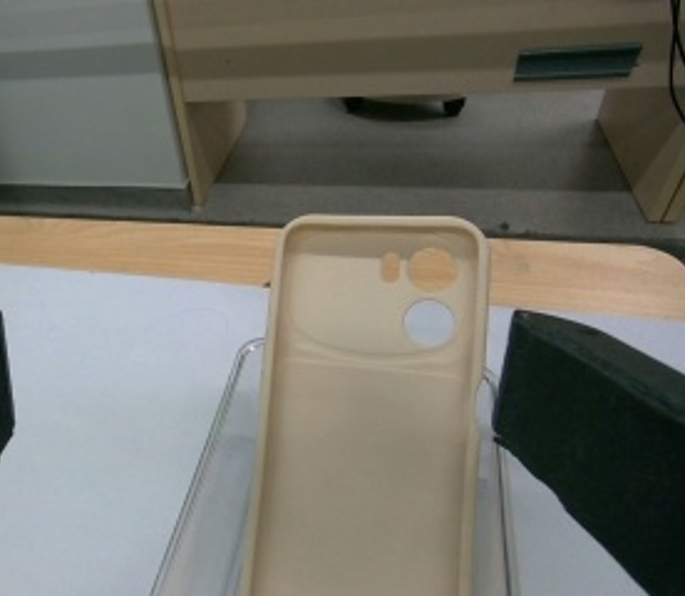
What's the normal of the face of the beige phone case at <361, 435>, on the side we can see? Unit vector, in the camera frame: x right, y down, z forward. x=-0.04, y=-0.21, z=-0.98
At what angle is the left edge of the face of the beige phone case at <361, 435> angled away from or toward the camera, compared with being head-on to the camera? 0°
